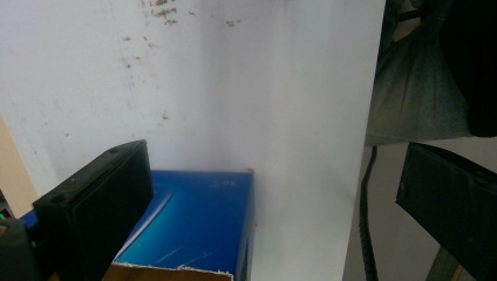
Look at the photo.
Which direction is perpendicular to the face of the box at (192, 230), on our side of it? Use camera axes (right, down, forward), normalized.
x=0.00, y=-0.92, z=-0.39
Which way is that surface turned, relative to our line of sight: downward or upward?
Up
